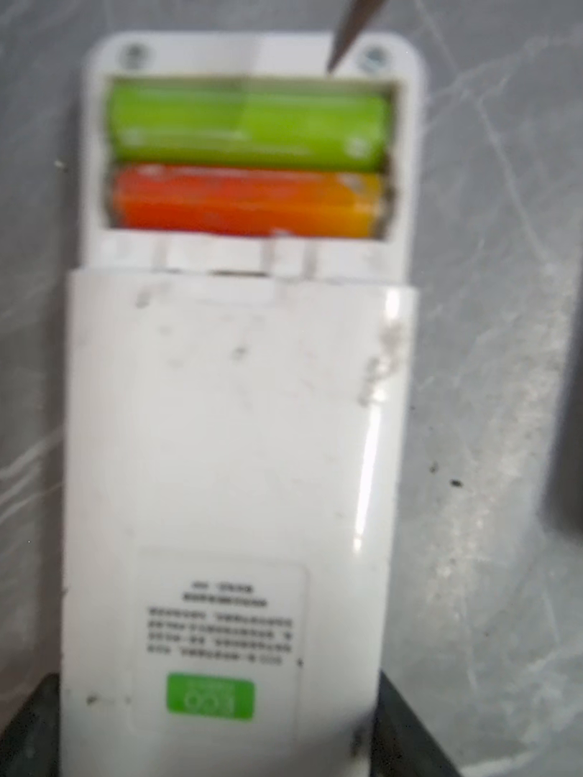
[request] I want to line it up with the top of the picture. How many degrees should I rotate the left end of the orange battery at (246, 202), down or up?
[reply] turn it down by 3°
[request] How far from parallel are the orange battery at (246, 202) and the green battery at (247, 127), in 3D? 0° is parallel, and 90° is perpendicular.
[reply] 1°
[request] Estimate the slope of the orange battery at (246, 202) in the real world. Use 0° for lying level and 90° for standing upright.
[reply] 0°
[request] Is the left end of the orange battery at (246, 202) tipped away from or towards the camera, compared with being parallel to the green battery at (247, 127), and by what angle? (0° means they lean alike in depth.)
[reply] 0°
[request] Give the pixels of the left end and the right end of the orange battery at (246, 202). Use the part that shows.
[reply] (111, 194) and (384, 209)
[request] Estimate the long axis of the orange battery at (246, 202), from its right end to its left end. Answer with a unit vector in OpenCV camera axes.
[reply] (-0.99, -0.08, -0.07)
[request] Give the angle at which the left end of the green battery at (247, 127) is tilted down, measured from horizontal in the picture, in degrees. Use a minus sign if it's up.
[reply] -4
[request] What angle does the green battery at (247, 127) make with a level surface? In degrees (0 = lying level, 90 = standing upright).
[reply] 0°
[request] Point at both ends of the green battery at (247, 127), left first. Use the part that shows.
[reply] (107, 118) and (389, 136)
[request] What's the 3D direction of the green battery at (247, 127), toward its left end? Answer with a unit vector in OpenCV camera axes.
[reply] (-0.99, -0.11, -0.07)
